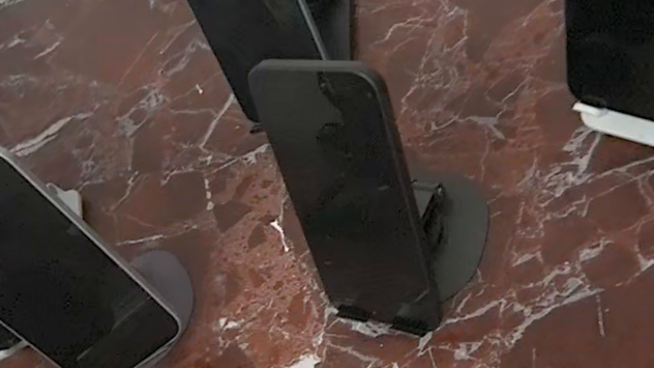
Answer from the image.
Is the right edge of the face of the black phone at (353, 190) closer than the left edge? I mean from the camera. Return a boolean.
True
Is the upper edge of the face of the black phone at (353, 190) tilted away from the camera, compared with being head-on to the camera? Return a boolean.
False
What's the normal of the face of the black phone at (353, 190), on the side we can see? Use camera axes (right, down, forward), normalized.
x=-0.50, y=0.60, z=-0.63
